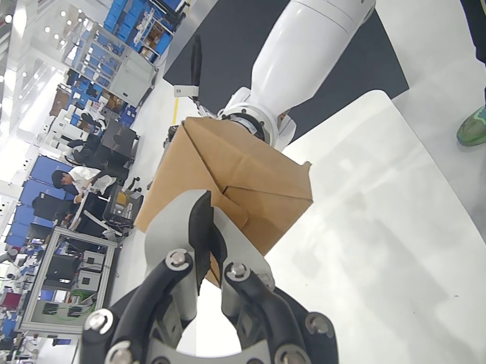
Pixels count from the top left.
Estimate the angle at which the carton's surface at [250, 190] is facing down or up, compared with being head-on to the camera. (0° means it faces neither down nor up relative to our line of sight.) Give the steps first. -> Normal (right, down, forward): (0.02, 0.21, -0.98)
Result: down by 14 degrees
